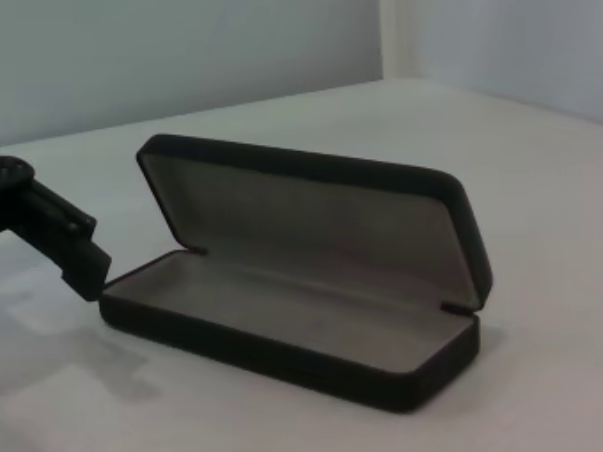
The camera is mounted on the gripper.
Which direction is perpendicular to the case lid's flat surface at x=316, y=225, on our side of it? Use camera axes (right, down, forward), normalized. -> (-0.49, 0.62, -0.61)
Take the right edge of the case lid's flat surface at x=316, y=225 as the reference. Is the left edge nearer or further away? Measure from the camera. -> further away
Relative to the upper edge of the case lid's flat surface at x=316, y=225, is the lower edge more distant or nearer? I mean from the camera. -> more distant
